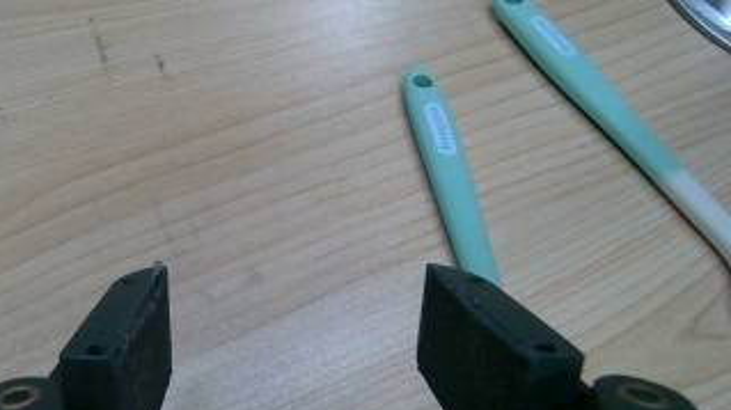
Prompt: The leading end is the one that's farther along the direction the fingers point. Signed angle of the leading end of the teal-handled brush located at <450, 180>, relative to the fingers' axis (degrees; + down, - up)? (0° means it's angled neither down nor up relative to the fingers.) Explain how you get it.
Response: Ends: upper <415, 69>; lower <484, 289>
Axis, lower to upper (right, down, forward): (-0.20, -0.84, 0.50)
Fingers: (-0.23, -0.17, 0.96)
Result: -48

